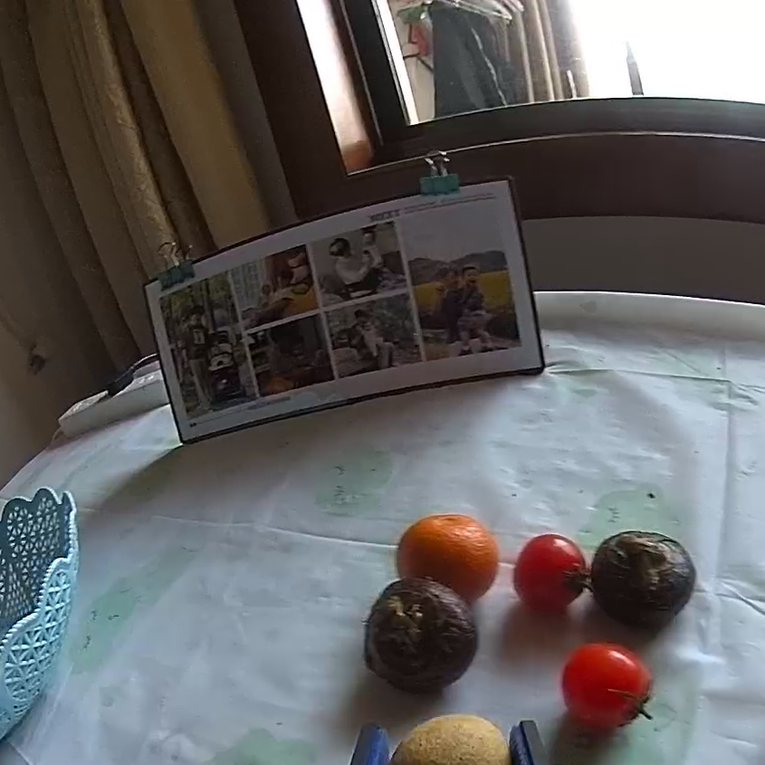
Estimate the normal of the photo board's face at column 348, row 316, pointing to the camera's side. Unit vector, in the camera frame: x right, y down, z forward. x=-0.22, y=0.11, z=-0.97
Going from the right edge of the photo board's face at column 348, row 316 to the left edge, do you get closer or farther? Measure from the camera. farther
